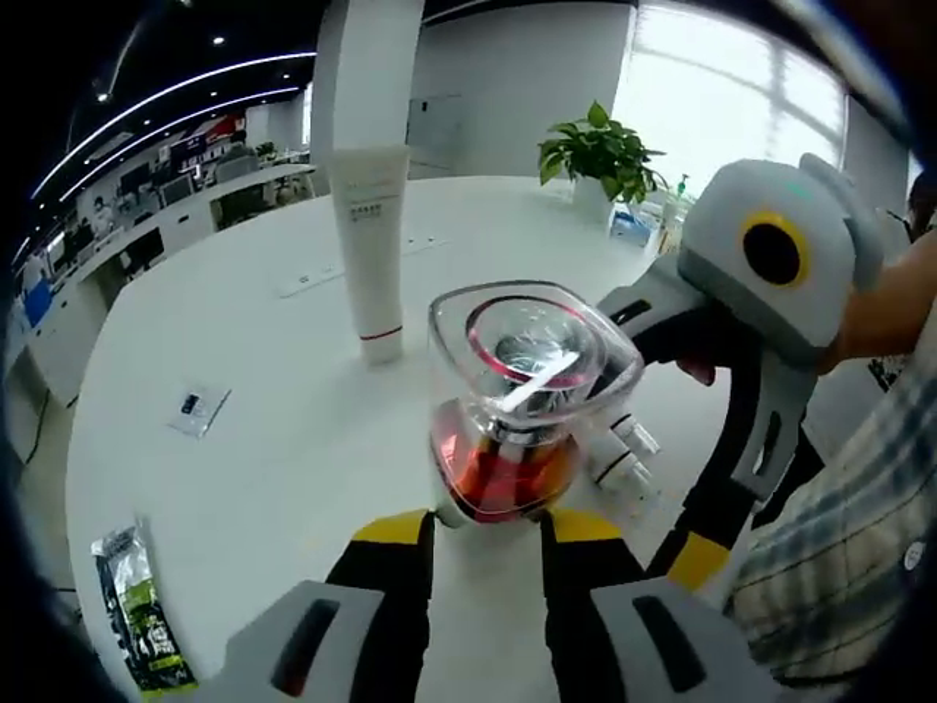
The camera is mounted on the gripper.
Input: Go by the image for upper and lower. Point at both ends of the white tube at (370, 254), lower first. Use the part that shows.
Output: (383, 362) and (366, 146)
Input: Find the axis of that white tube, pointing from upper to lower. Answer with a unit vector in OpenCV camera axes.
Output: [-0.06, 0.78, 0.62]
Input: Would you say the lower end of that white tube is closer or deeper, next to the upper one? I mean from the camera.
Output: deeper
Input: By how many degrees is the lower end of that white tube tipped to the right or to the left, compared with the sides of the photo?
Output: to the right by 4 deg
